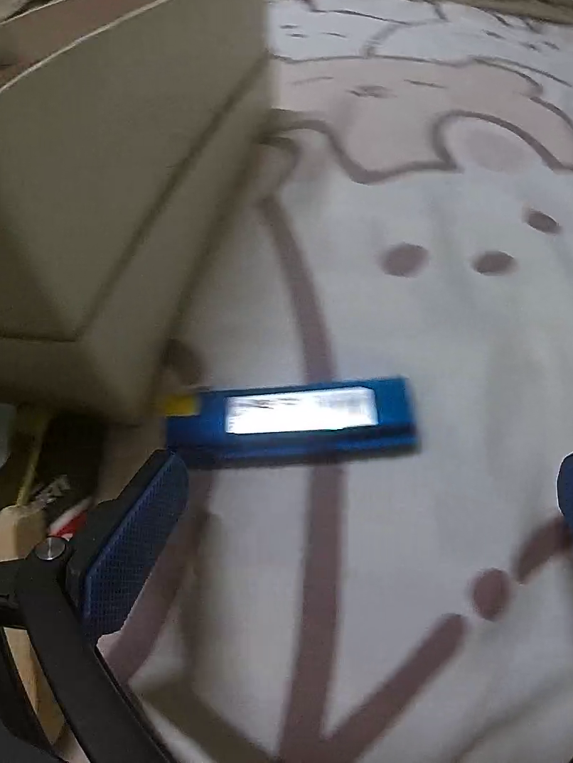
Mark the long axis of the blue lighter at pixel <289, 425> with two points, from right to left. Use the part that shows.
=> <414, 412> and <165, 433>
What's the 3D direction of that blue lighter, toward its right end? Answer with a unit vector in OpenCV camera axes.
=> [0.99, -0.09, -0.11]
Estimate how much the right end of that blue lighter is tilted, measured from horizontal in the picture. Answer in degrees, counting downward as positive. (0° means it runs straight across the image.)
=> -5
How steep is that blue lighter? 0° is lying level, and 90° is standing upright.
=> 1°
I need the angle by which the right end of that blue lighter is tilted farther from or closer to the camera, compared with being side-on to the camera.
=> closer by 7°
